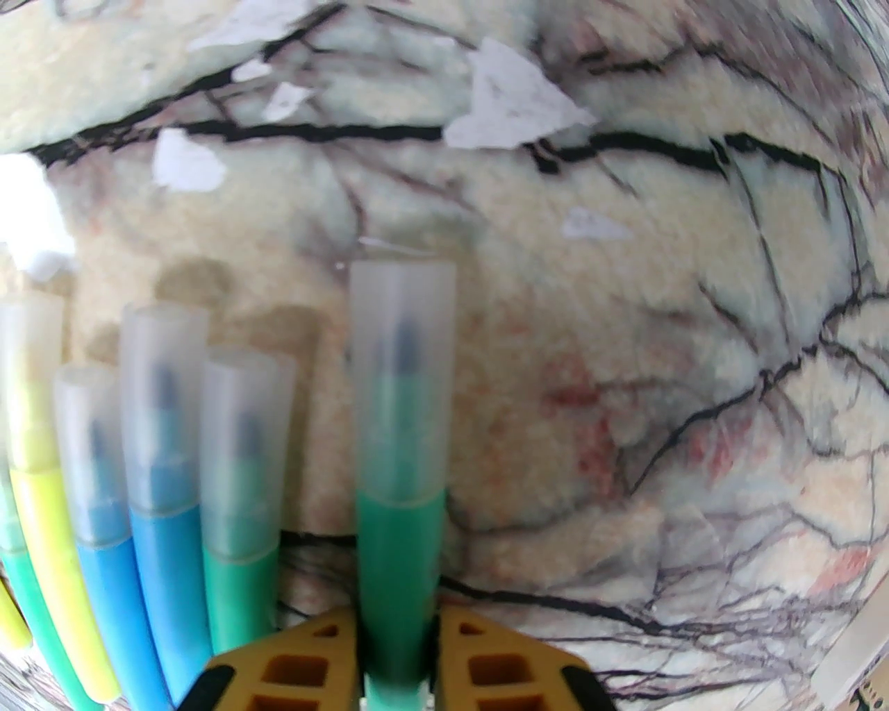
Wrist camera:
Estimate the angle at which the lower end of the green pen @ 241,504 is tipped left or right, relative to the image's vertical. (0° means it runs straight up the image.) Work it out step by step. Ends: lower 239,655; upper 256,349
Result: 3 deg left
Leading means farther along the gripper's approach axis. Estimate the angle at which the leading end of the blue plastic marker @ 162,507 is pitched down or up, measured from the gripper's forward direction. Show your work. Ends: upper 161,303; lower 197,703
Axis, lower to upper (right, down, forward): x=0.14, y=-0.98, z=-0.14
Fingers: x=-0.08, y=-0.45, z=0.89
Result: 72 deg up
